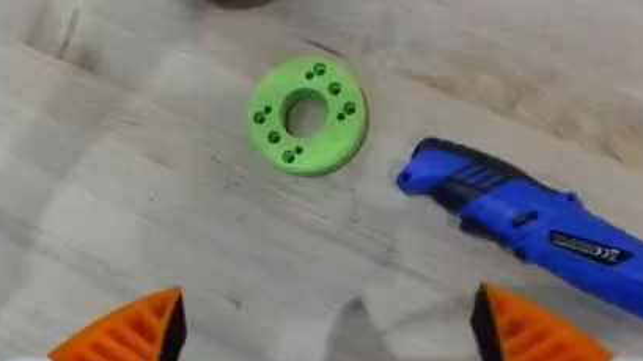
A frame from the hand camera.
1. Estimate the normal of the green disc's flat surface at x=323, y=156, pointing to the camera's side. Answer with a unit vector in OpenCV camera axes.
x=-0.18, y=-0.19, z=-0.97
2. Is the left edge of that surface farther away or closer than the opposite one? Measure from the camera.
farther away
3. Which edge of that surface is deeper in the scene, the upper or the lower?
the upper edge
